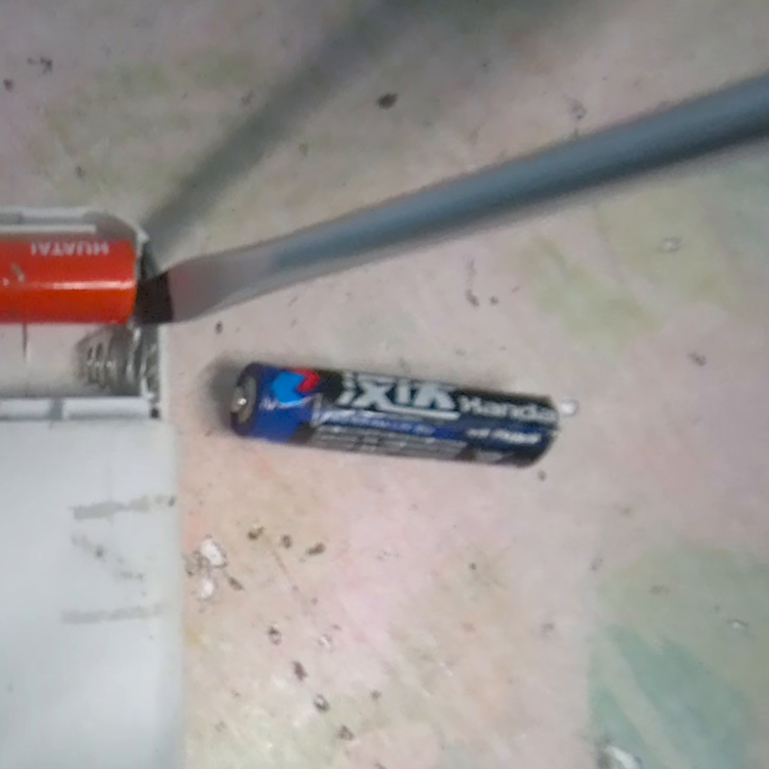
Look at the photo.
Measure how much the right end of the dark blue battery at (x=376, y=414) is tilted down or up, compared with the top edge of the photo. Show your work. Ends: right (x=555, y=437); left (x=231, y=396)
Result: Down by 7°
